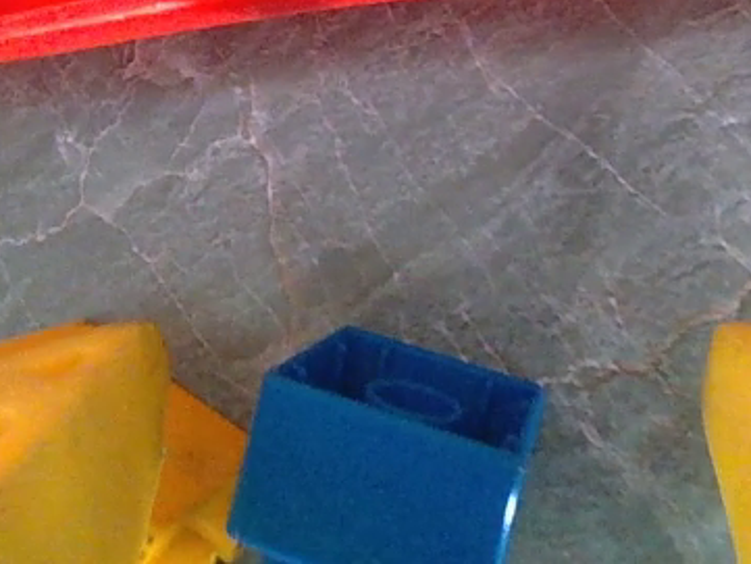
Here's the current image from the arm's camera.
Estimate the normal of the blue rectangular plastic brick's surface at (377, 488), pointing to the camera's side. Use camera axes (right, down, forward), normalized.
[-0.27, 0.07, -0.96]

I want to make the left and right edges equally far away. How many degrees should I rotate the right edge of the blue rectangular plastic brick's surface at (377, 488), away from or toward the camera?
turn it away from the camera by 16 degrees

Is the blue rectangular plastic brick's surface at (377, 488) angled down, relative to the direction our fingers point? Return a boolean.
false

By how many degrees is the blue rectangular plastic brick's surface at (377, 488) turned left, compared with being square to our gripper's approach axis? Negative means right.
14

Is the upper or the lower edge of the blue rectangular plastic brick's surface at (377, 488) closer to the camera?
upper

